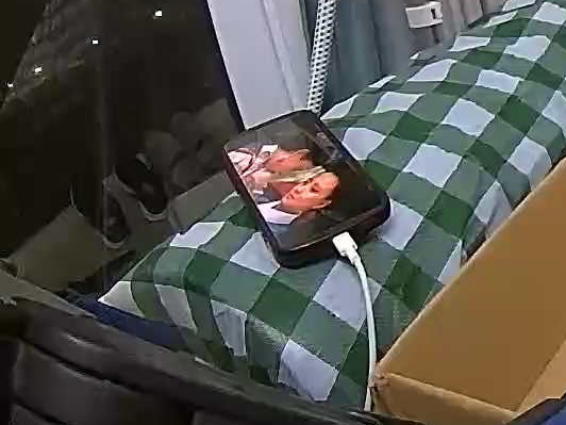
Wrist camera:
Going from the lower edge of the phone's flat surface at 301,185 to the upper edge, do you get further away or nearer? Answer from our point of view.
further away
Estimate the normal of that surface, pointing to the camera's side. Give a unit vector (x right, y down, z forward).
(-0.25, -0.82, -0.52)
